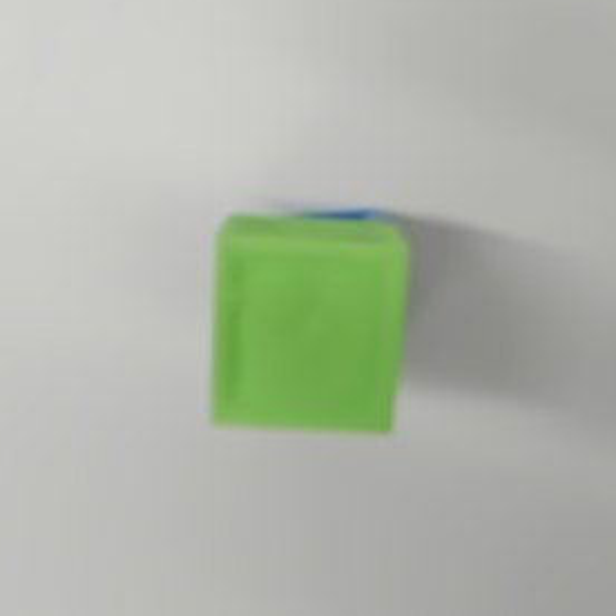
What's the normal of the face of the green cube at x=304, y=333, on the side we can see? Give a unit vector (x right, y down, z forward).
[0.01, 0.17, -0.99]
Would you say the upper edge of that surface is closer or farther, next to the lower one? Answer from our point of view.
Closer.
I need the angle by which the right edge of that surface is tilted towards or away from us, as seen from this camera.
0°.
